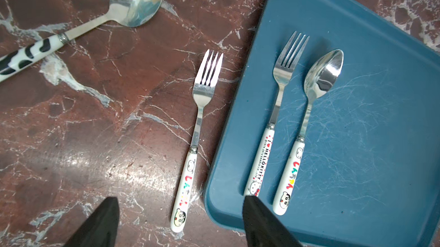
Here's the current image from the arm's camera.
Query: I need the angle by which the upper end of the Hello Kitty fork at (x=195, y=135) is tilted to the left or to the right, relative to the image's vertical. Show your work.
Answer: Ends: upper (x=211, y=50); lower (x=177, y=232)
Result: to the right by 11°
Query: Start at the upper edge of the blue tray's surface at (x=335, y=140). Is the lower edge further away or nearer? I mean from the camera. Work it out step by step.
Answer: Normal (right, down, forward): x=0.39, y=0.23, z=-0.89
Result: further away
